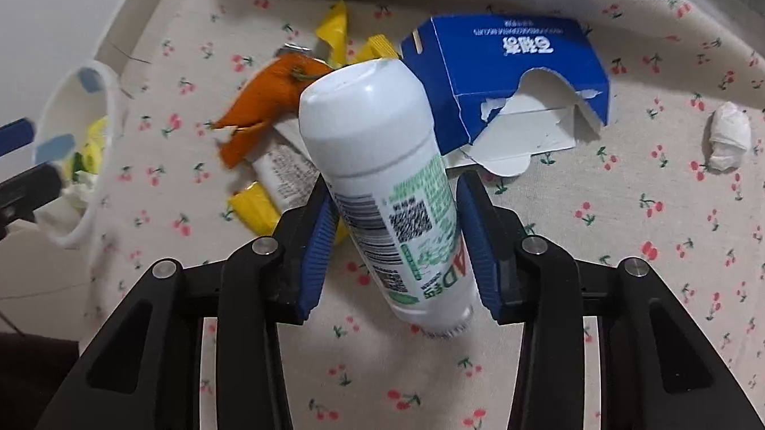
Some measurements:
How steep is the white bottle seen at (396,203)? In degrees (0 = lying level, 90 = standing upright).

43°

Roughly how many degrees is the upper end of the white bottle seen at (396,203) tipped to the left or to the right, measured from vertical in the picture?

To the left by 22°

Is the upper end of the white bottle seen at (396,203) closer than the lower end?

Yes

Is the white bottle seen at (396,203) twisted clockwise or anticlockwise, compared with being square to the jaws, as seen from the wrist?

Anticlockwise

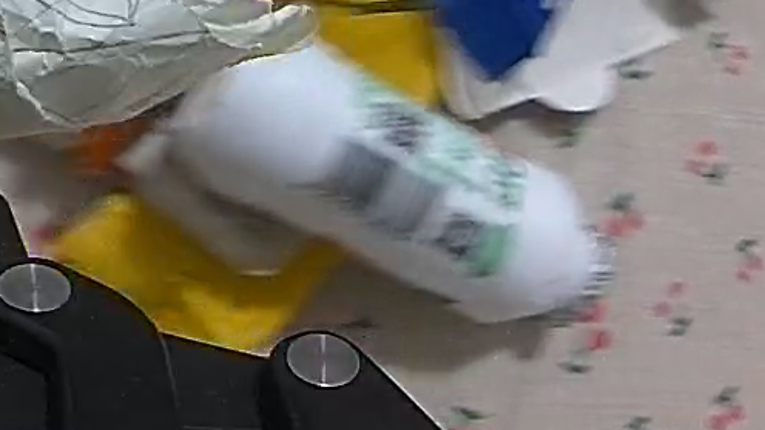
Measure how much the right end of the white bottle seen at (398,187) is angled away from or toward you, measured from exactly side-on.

Away from me by 26°

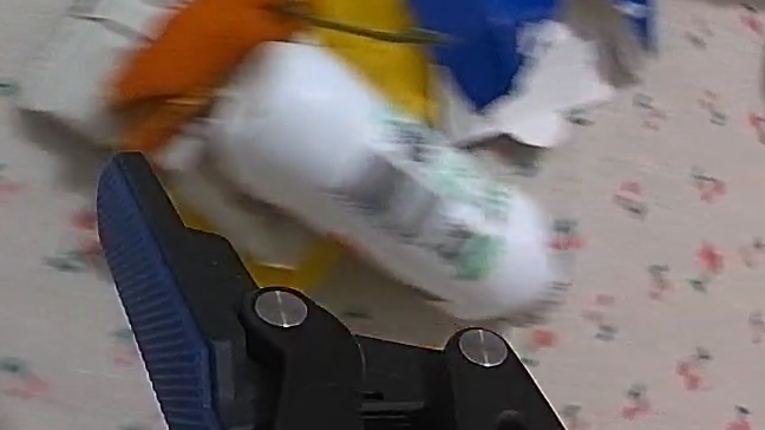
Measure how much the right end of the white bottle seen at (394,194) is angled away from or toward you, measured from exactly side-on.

Away from me by 31°

